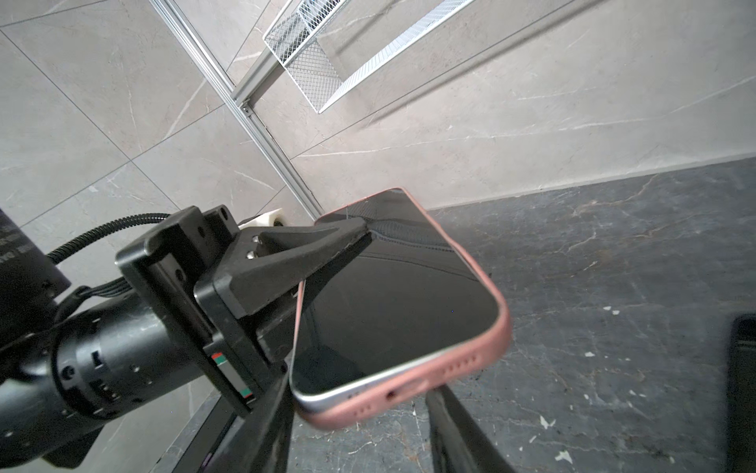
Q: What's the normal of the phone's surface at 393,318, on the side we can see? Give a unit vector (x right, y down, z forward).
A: [-0.33, -0.85, -0.42]
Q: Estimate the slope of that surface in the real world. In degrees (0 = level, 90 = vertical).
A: 12°
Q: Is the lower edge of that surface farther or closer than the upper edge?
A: closer
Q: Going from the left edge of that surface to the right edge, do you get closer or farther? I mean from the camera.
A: closer
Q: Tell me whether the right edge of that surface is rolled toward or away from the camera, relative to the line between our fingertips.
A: toward
